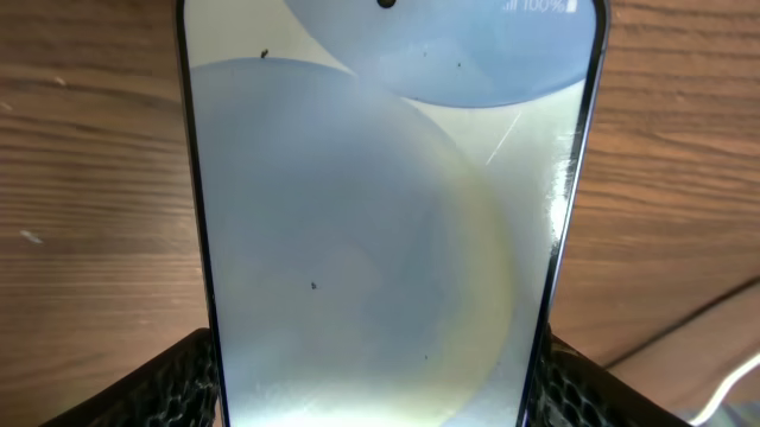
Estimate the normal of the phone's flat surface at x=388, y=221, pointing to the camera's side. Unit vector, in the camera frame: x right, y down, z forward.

[0.00, 0.33, -0.94]

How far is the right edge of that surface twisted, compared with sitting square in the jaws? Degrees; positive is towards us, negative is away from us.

0

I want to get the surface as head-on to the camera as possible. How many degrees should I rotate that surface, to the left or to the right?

turn it left by 1°

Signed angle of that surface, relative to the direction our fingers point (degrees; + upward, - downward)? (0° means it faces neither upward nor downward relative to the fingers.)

7

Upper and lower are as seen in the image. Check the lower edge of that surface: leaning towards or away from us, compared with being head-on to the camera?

away

